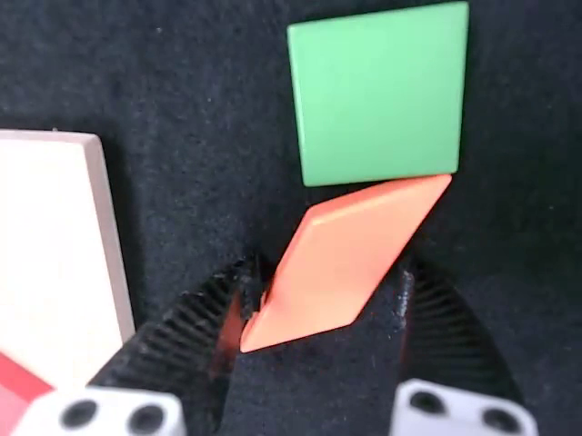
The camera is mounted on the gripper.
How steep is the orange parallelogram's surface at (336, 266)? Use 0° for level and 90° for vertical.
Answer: 6 degrees
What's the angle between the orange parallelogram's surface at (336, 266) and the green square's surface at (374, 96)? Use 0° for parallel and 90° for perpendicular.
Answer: 7 degrees
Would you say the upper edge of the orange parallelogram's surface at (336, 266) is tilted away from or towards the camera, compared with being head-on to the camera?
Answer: towards
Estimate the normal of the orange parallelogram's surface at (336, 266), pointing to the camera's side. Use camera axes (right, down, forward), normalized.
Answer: (0.02, 0.54, -0.84)
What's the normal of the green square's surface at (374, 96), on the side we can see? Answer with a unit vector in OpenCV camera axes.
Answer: (-0.04, 0.45, -0.89)
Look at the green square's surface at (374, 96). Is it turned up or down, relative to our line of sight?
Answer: down
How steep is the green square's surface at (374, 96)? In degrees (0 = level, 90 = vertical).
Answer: 1 degree
